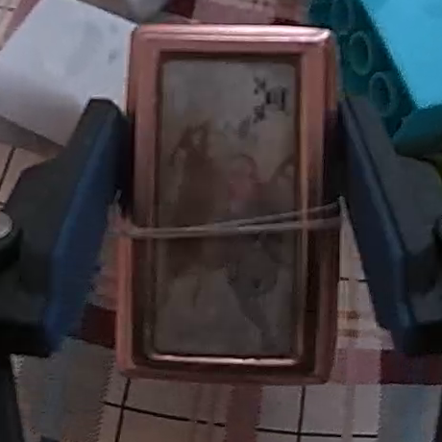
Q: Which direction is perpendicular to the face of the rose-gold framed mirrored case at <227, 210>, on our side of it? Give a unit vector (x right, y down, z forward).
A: [-0.02, 0.08, -1.00]
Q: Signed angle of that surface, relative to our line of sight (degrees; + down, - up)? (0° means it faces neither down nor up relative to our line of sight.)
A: 4
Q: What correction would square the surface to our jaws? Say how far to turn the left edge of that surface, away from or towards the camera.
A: Turn it towards the camera by 2°
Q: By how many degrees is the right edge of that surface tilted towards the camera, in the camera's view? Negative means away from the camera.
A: 1
